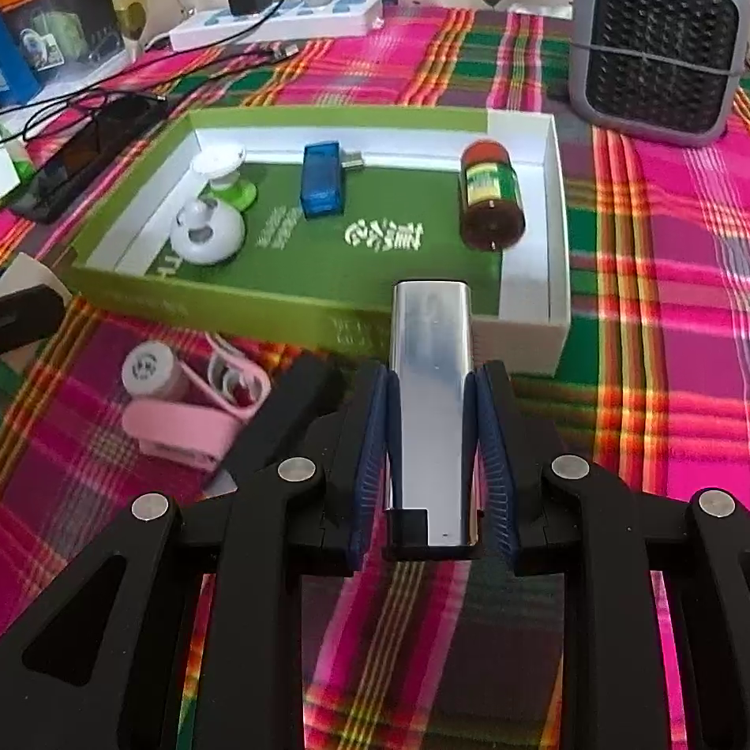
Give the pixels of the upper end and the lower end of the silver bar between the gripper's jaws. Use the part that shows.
(x=430, y=281) and (x=434, y=559)
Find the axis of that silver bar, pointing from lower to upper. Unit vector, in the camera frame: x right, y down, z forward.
(0.04, -0.93, 0.36)
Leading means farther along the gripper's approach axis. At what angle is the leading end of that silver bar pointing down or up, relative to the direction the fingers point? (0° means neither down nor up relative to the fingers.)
39 degrees up
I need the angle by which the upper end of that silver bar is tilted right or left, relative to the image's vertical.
1 degree left
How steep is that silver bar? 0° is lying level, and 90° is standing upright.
9 degrees
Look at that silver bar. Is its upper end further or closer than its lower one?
further
